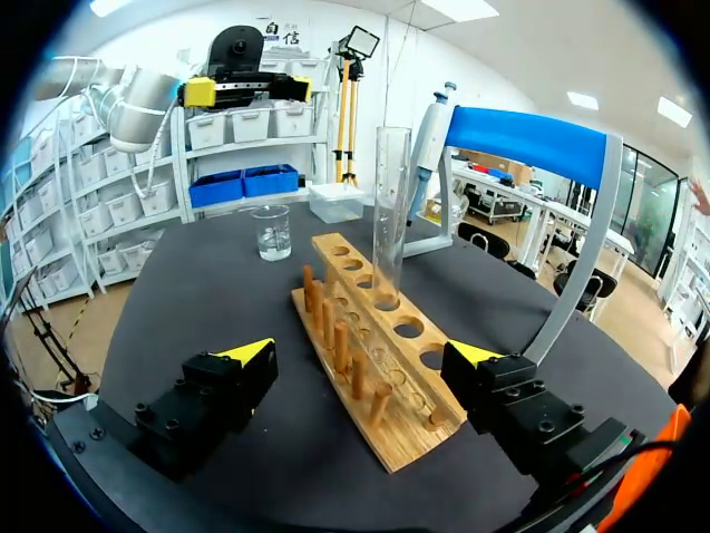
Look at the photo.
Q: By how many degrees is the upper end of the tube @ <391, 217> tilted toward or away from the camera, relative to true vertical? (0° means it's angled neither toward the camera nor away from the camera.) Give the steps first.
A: Ends: upper <392, 127>; lower <386, 308>
Axis, lower to upper (right, down, forward): (-0.04, -0.84, -0.54)
Up: (0.02, -0.85, -0.52)
Result: 2° toward
